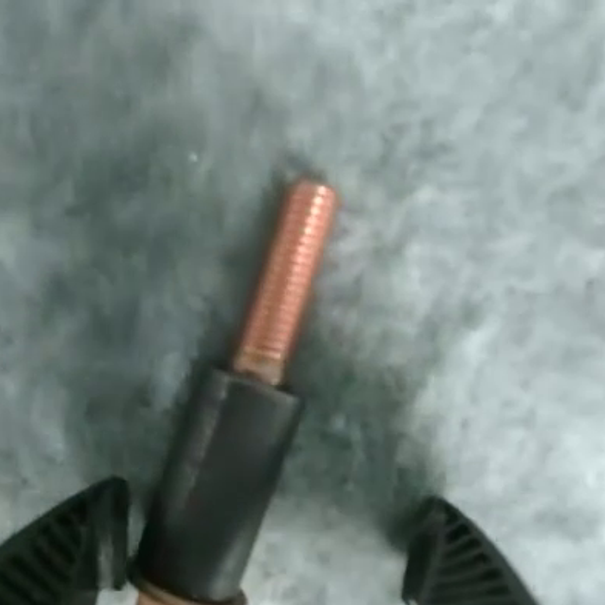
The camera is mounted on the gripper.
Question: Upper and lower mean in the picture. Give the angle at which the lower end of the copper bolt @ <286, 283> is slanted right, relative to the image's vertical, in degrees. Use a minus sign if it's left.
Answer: -18

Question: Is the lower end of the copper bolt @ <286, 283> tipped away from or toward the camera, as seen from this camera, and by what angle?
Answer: 1 degree toward the camera.

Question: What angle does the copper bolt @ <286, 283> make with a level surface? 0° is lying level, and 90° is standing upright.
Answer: 0 degrees.

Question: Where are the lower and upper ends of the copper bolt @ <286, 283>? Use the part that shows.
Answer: <255, 379> and <319, 183>

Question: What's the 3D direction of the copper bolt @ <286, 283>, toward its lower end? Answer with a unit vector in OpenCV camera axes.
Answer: [-0.30, 0.95, 0.00]

